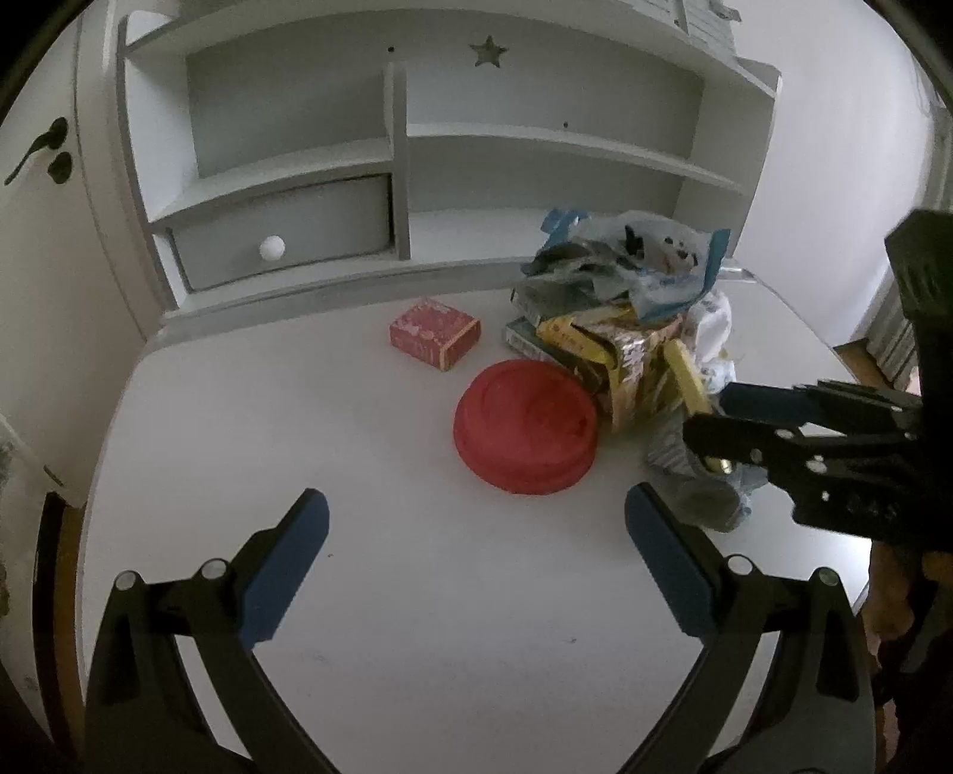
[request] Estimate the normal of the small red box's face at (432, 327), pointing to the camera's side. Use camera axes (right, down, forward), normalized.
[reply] [0.06, -0.67, -0.74]
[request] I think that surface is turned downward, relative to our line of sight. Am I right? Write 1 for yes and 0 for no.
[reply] 0
